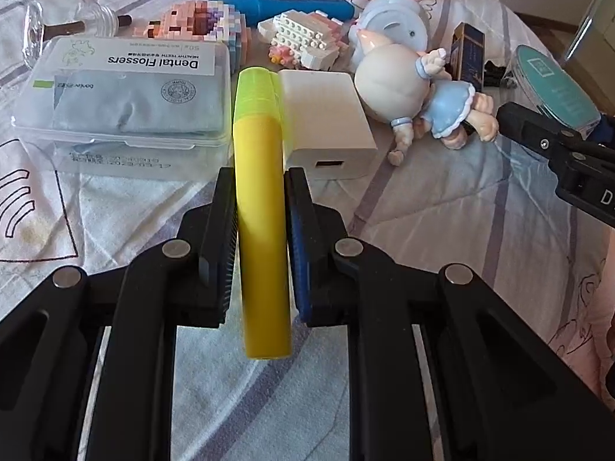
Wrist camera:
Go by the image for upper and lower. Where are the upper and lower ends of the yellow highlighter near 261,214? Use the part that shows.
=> 254,67 and 268,359
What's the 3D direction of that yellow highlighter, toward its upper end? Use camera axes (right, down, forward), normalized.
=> (-0.09, -0.98, 0.18)
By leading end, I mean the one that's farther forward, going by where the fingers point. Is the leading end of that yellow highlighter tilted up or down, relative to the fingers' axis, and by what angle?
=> up by 41°
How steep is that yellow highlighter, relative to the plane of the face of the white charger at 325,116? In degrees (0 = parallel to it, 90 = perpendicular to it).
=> 14°
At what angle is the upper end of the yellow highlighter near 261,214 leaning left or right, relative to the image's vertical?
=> left by 3°
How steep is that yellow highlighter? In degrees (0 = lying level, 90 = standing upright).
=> 13°
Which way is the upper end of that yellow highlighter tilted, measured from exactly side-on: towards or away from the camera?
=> away from the camera
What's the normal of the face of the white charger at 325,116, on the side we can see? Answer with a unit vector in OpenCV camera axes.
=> (0.24, -0.43, -0.87)
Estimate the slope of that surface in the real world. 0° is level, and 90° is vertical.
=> 2°
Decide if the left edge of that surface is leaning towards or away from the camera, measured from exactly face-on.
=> towards the camera
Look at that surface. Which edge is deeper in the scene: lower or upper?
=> the upper edge
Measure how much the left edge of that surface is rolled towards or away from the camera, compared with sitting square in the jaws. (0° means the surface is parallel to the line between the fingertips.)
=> towards the camera by 7°
